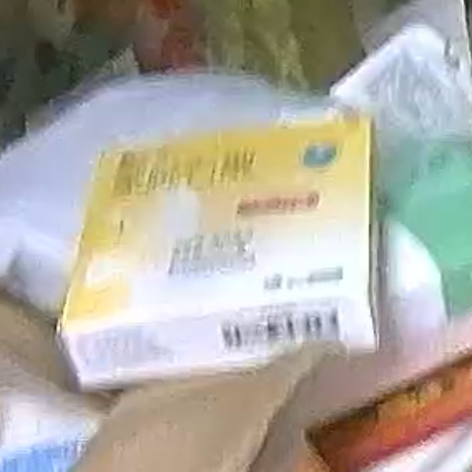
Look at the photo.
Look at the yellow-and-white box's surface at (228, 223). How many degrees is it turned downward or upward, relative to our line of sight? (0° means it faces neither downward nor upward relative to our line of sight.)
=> up by 51°
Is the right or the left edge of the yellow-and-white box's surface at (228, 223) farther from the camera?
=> left
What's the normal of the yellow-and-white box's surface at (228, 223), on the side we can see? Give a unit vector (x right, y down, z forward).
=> x=-0.20, y=-0.76, z=-0.62
